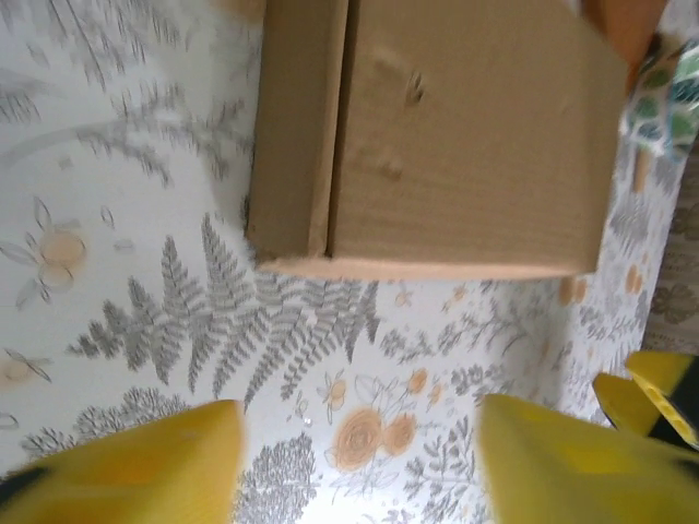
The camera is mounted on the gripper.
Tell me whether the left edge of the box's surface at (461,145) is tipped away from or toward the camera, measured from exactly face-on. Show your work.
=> Normal (right, down, forward): [0.65, 0.13, -0.75]
Result: Toward the camera
